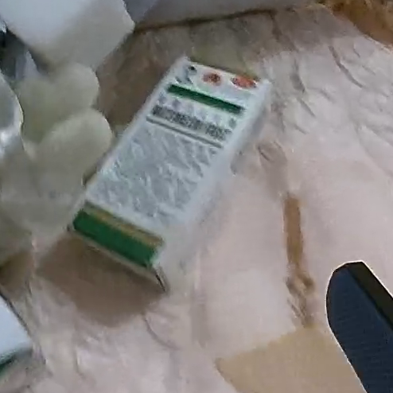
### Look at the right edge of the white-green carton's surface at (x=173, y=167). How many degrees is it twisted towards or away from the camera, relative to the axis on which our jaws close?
12° towards

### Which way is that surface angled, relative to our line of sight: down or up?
up

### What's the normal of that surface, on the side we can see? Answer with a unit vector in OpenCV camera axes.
[-0.06, -0.47, -0.88]

